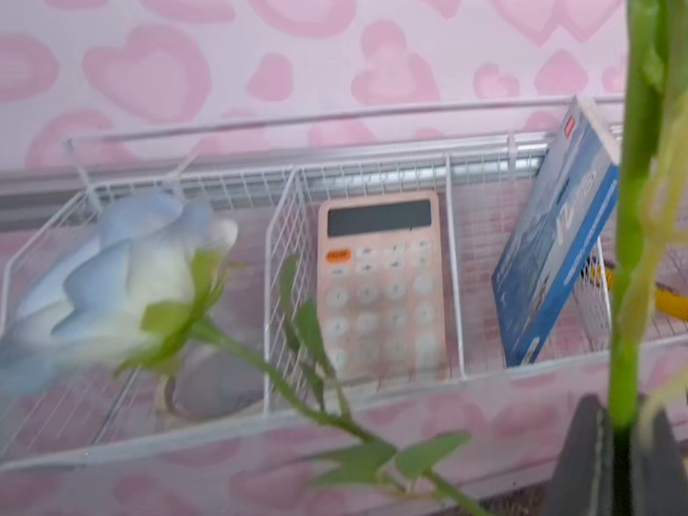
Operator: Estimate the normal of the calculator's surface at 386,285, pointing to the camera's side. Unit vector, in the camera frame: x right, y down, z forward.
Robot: x=-0.23, y=-0.24, z=-0.94
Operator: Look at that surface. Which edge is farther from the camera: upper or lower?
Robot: the upper edge
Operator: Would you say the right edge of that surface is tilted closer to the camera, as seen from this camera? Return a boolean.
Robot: true
